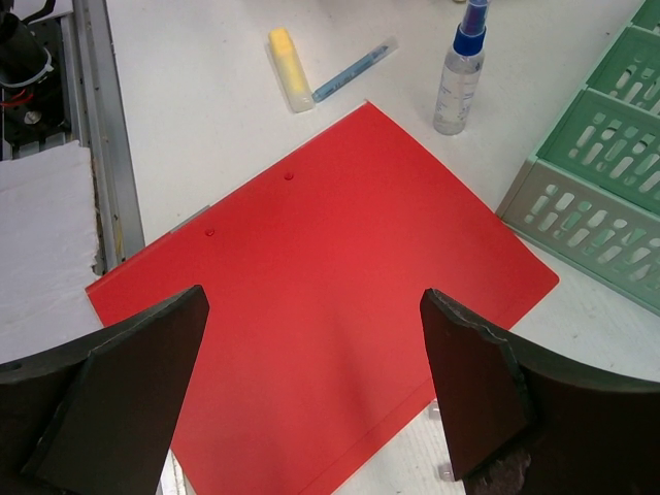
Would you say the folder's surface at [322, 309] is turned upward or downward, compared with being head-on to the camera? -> up
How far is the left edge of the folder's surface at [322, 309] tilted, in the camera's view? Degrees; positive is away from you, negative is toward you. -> 4
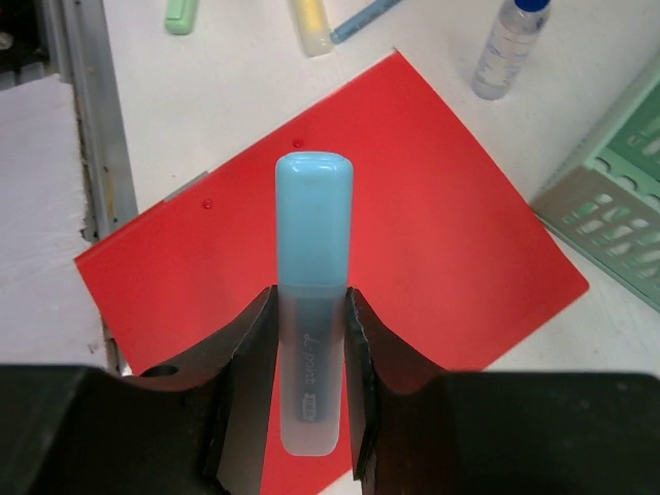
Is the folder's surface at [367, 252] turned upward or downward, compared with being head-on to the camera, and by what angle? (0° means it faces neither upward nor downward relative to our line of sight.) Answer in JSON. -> {"direction": "up", "degrees": 9}
